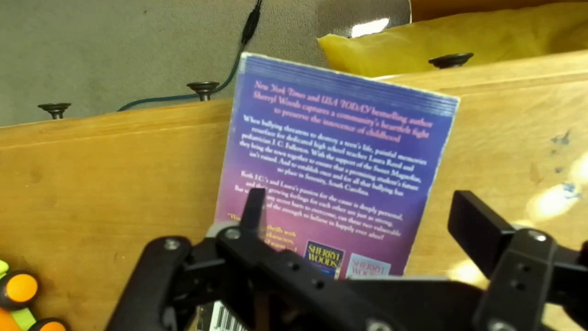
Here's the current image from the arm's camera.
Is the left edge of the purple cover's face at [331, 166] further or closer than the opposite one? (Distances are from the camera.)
further
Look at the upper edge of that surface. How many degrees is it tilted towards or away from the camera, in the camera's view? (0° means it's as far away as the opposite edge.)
11 deg towards
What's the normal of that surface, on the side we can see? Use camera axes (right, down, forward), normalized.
x=-0.24, y=0.18, z=-0.95
